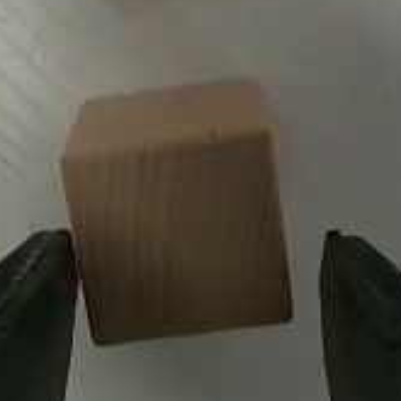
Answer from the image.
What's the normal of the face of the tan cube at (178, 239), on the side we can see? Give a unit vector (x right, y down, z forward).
(-0.02, 0.33, -0.95)
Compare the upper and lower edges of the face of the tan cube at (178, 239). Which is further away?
lower
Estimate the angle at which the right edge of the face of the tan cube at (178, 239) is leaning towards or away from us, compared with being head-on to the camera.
towards by 2 deg
